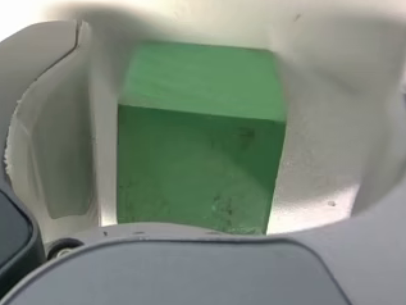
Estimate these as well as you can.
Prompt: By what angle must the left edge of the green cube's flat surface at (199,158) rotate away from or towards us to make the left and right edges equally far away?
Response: turn it away from us by 1 degree

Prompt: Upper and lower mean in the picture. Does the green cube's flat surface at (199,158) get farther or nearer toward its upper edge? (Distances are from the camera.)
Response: nearer

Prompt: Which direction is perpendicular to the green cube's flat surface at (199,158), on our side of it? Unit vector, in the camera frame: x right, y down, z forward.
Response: [0.02, 0.51, -0.86]

